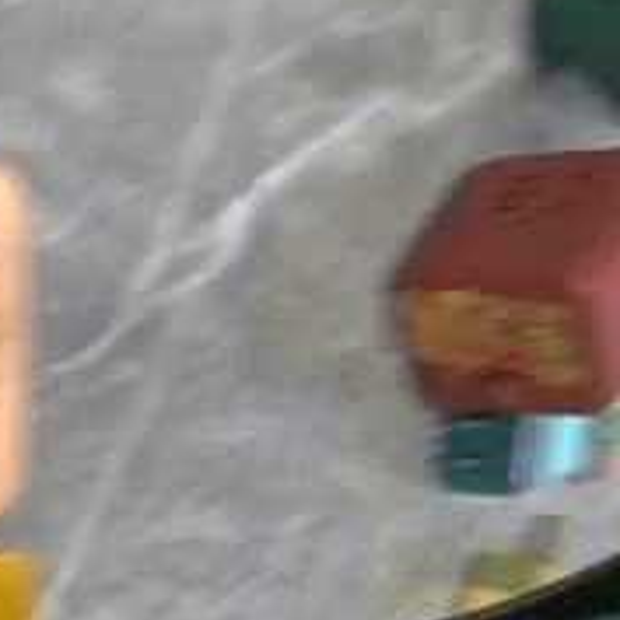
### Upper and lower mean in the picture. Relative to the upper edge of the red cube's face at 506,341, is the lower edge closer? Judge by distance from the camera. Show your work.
Normal (right, down, forward): [-0.46, 0.60, -0.66]
Result: no

